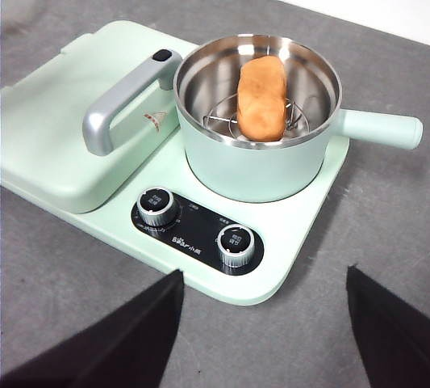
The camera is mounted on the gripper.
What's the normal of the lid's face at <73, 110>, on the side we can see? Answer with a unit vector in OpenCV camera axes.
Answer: (-0.07, -0.58, -0.81)
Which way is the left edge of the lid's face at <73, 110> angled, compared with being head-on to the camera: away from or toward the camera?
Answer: away from the camera
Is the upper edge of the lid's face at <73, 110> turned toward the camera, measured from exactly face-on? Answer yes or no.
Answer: no
